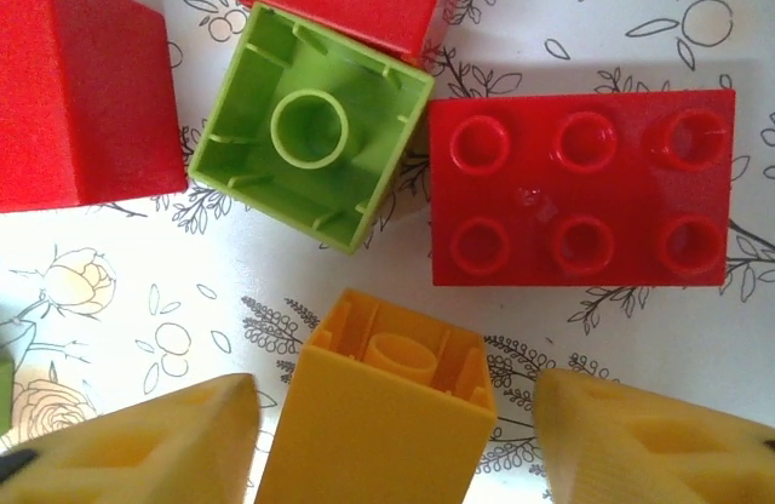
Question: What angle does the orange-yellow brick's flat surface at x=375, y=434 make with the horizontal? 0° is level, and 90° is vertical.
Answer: 4 degrees

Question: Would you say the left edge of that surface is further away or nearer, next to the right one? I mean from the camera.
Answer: further away

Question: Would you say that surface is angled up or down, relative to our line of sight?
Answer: down

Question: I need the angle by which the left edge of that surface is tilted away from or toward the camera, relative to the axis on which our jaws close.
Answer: away by 6 degrees

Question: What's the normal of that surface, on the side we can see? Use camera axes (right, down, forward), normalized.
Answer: x=-0.11, y=0.14, z=-0.98

